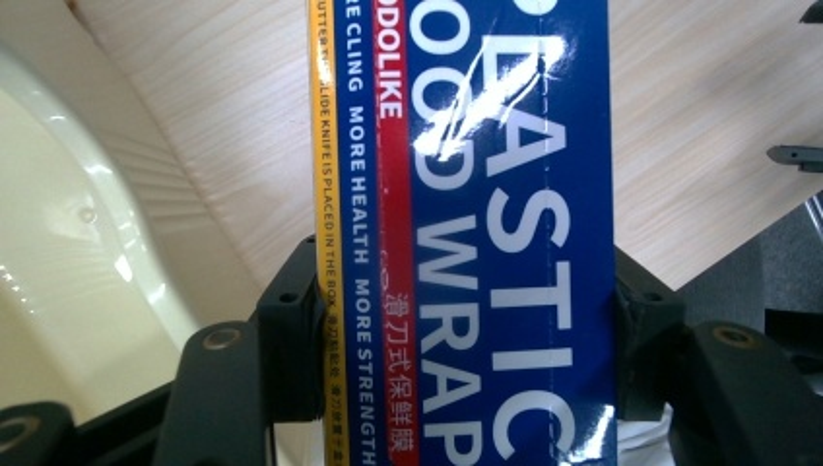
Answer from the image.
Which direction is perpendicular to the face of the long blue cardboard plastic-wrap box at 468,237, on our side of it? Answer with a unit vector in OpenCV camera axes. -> (0.02, 0.01, -1.00)
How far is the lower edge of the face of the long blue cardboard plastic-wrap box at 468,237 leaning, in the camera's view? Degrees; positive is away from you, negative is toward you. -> 1
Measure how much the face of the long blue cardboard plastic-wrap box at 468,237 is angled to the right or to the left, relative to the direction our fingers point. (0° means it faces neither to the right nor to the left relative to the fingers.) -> Right by 1 deg
